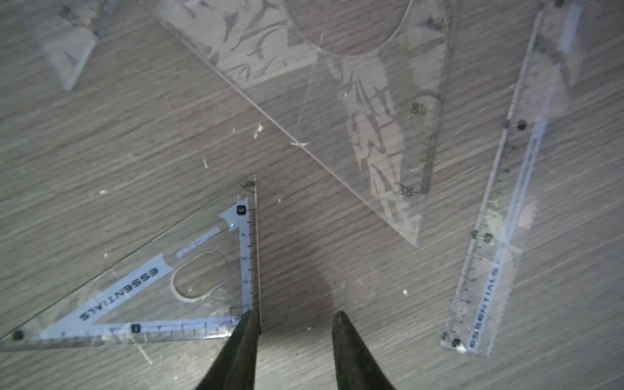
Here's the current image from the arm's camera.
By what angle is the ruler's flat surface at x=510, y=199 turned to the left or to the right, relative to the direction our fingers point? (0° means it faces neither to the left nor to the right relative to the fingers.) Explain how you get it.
Normal (right, down, forward): x=0.09, y=0.09, z=-0.99
Fingers: x=-0.03, y=-0.44, z=0.90
Result: To the right by 3°
